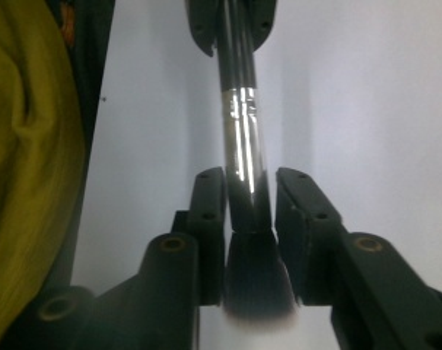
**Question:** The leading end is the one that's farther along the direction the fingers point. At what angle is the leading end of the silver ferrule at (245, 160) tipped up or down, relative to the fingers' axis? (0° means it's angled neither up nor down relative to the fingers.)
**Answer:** up by 70 deg

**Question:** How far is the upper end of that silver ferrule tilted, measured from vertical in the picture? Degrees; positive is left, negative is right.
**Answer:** 8

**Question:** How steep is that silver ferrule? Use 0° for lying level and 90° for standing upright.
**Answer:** 5 deg

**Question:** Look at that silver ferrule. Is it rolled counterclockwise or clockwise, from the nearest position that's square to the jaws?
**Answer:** counterclockwise

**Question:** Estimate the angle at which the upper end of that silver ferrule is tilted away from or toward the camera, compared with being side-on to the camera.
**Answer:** away by 4 deg

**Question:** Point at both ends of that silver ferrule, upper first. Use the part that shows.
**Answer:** (236, 88) and (255, 232)

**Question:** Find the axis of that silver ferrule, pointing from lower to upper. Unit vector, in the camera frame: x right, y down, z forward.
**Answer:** (-0.13, -0.99, 0.03)

